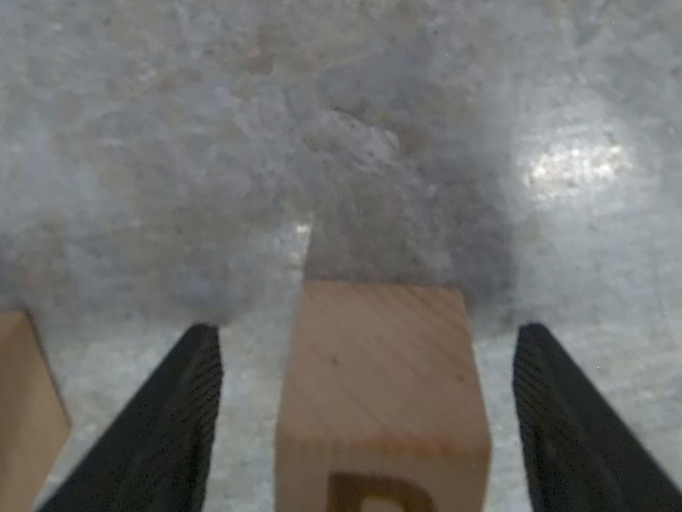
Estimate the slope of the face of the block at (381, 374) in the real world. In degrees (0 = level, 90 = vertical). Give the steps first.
Normal (right, down, forward): (-0.02, -0.80, -0.60)
Up: (-0.06, 0.61, -0.79)
Result: 90 deg
